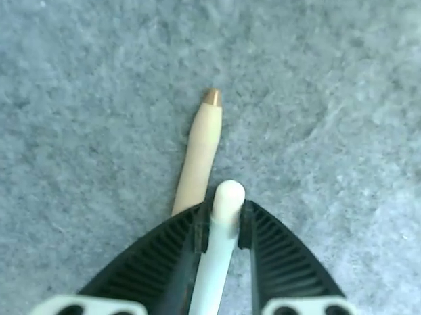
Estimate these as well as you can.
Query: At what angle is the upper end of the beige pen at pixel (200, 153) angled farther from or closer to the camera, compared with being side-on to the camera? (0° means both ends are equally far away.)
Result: Closer by 20 degrees.
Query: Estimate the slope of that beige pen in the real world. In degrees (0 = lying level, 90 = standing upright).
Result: 0 degrees.
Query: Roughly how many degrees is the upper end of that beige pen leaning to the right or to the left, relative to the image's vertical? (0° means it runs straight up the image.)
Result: Right by 14 degrees.
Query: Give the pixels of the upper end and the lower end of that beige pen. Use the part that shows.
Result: (217, 88) and (184, 218)
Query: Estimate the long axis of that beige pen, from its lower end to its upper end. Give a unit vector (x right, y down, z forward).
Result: [0.24, -0.91, -0.33]
